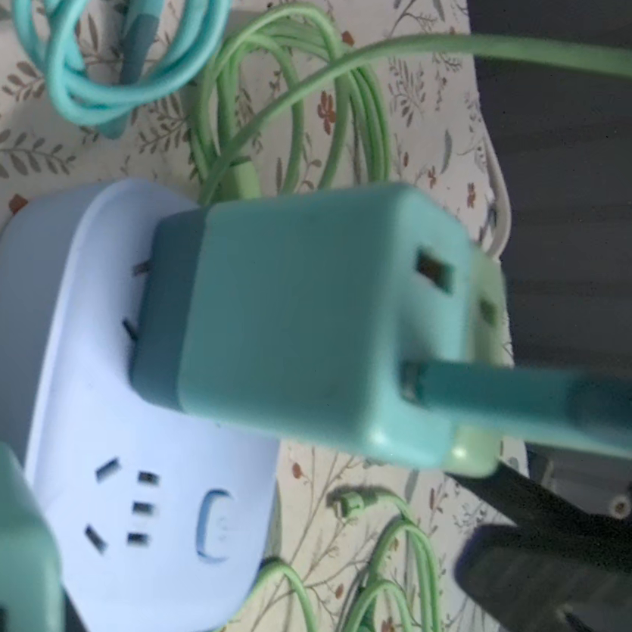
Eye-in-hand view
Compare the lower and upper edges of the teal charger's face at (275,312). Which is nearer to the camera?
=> lower
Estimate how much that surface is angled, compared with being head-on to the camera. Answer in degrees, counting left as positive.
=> 27
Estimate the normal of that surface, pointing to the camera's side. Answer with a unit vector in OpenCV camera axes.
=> x=-0.39, y=-0.24, z=-0.89
